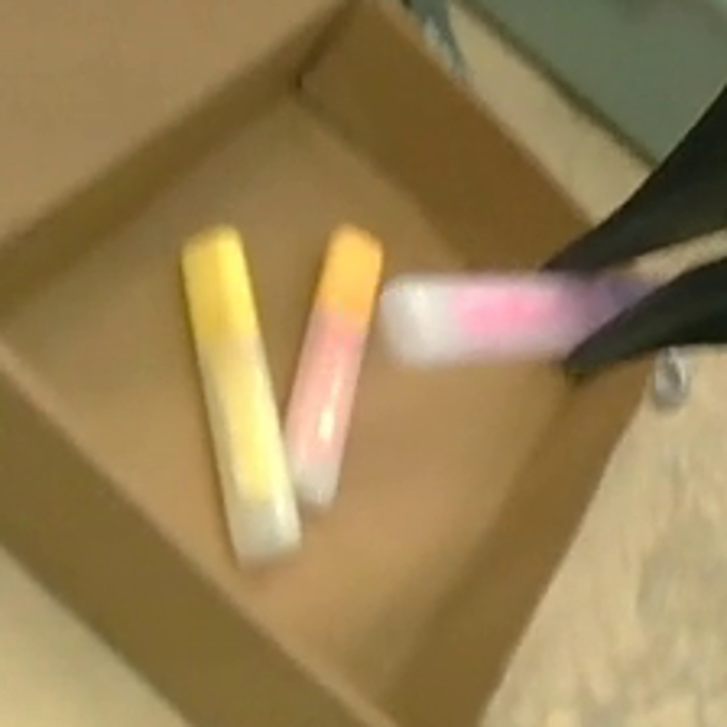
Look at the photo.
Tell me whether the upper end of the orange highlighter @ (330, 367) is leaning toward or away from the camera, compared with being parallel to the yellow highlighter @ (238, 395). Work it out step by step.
Ends: upper (359, 229); lower (301, 506)
Axis, lower to upper (right, down, forward): (0.15, -0.79, 0.60)
Other ends: upper (208, 230); lower (269, 562)
Other axis, lower to upper: (-0.21, -0.90, 0.40)
Result: away

